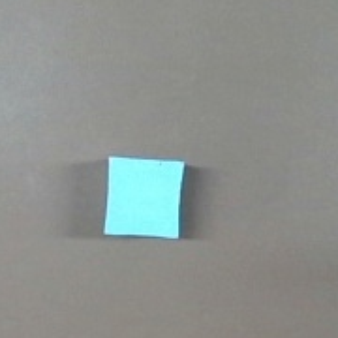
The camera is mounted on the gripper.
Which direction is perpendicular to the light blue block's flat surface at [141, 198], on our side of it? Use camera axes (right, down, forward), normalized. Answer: (0.04, -0.05, -1.00)
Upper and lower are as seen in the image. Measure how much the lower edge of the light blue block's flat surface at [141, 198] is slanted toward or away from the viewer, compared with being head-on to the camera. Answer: 1° toward the viewer
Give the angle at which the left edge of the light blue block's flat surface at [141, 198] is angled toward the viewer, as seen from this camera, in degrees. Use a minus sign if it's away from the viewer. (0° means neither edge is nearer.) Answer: 0
